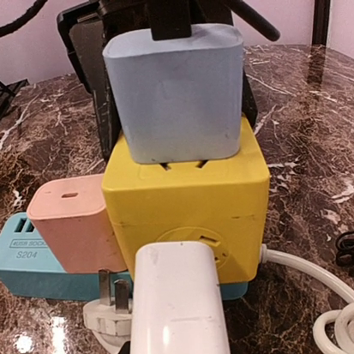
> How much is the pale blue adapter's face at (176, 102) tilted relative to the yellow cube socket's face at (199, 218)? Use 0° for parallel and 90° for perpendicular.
5 deg
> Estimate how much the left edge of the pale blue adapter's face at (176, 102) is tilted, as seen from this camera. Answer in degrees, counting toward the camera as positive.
0
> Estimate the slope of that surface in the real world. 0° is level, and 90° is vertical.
90 deg
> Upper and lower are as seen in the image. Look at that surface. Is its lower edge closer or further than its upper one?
further
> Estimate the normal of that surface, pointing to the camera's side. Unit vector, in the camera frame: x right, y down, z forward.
(0.00, 0.62, -0.78)
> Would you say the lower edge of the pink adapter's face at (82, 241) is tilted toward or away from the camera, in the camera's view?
away
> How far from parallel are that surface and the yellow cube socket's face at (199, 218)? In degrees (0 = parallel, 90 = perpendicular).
2 deg
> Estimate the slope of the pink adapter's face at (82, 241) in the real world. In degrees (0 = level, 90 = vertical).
87 deg
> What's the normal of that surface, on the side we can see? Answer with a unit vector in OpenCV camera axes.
(-0.01, 0.57, -0.82)
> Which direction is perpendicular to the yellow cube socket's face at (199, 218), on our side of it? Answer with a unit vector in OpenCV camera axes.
(-0.01, 0.55, -0.84)
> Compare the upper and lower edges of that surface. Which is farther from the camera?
lower
